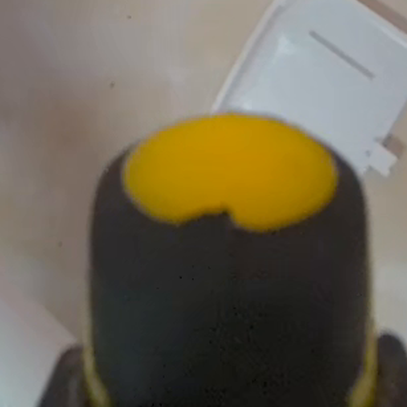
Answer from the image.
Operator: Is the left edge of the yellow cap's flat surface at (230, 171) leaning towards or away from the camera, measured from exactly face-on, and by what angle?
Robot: away by 4 degrees
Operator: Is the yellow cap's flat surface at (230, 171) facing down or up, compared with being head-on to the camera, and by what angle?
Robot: up by 51 degrees
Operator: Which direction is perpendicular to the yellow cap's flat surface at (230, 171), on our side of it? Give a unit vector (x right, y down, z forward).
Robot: (-0.06, -0.75, -0.66)
